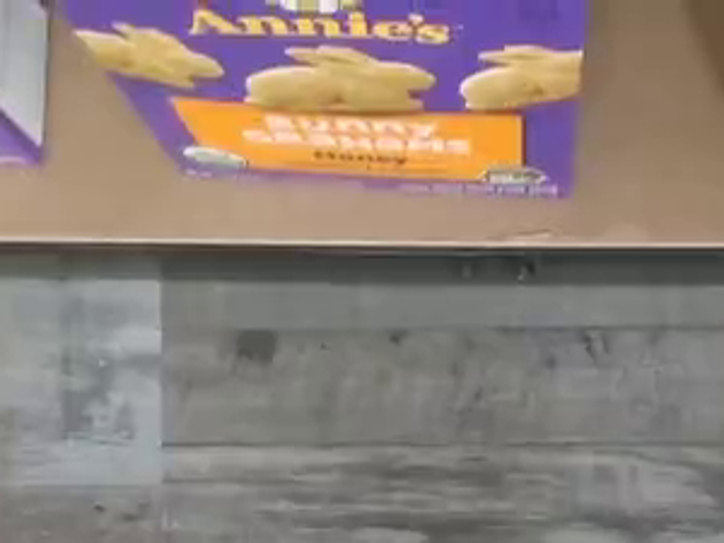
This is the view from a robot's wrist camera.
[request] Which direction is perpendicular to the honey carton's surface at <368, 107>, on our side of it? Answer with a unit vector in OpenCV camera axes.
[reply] x=-0.06, y=0.97, z=-0.23
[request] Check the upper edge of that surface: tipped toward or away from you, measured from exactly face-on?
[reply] Toward
